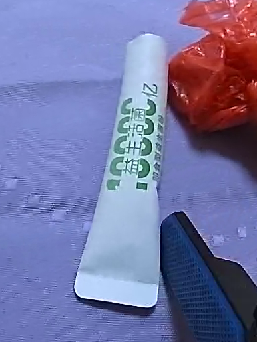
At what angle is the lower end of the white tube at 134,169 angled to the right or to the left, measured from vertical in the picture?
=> Left by 8 degrees
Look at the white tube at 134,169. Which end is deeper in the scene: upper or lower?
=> Upper
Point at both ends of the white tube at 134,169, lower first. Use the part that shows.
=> 111,303 and 148,34
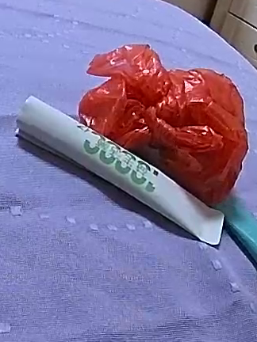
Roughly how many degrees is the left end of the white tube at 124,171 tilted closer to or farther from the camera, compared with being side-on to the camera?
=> Closer by 1 degree
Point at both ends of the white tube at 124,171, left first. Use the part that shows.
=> 20,112 and 223,237
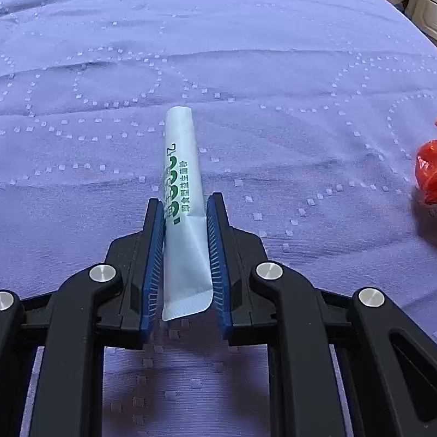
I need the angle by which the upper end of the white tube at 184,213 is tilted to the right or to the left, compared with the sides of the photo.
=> Left by 3 degrees
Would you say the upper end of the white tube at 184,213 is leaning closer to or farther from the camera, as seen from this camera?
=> Farther
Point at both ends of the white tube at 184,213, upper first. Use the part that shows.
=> 177,107 and 190,319
